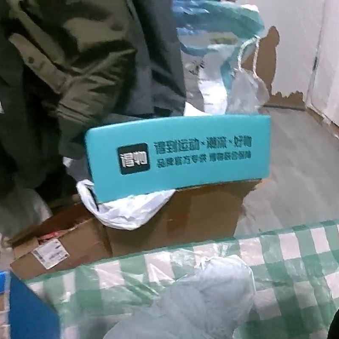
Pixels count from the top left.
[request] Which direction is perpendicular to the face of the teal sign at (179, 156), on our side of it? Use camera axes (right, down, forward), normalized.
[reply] [0.27, 0.29, -0.92]
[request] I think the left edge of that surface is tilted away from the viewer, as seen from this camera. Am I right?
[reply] no
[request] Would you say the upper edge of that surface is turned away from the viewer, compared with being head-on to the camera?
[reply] no
